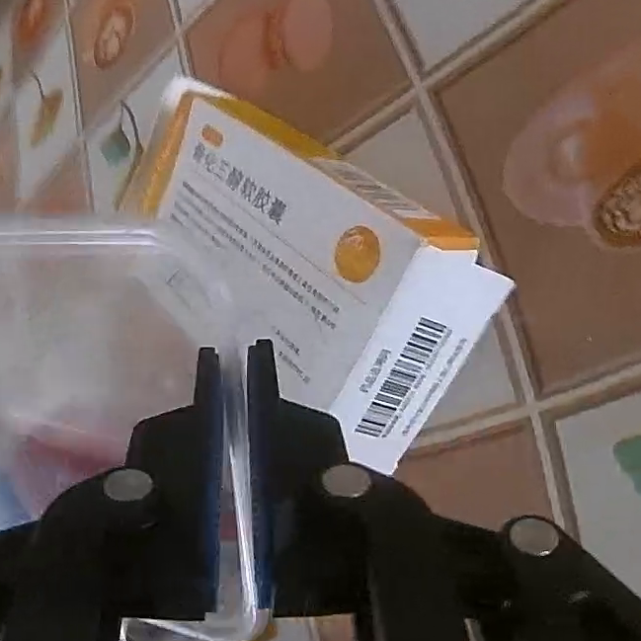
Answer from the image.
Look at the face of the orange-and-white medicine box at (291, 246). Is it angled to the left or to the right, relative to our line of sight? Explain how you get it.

Normal (right, down, forward): [-0.59, -0.06, -0.80]
Result: Left.

